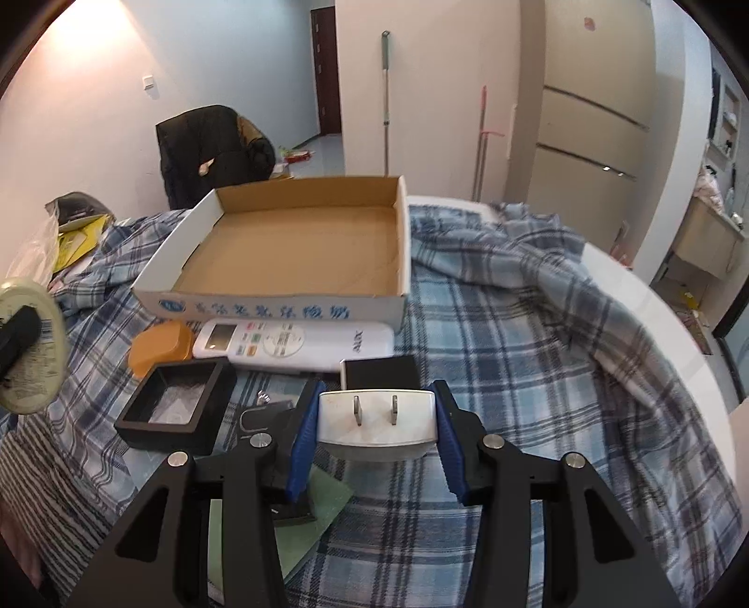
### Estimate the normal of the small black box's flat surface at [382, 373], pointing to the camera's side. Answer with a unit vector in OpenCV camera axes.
(0.02, -0.72, -0.69)

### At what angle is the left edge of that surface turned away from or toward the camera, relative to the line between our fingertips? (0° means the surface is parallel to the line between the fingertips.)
1 deg toward the camera

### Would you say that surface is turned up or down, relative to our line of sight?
up

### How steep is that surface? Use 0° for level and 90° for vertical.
3 deg

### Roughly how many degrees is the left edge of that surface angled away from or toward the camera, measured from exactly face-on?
3 deg toward the camera

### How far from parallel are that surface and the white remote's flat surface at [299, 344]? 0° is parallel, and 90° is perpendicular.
4 deg

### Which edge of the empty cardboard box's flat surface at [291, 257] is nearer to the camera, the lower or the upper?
the lower edge

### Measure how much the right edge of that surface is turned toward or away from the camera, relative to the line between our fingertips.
1 deg toward the camera

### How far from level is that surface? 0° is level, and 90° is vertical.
4 deg

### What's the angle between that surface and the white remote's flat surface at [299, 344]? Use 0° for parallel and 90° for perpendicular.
1 deg

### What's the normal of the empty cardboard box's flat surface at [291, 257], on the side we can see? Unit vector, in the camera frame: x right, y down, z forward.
(-0.01, -0.66, -0.75)

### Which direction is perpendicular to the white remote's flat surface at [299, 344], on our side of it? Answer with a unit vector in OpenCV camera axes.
(-0.02, -0.67, -0.74)

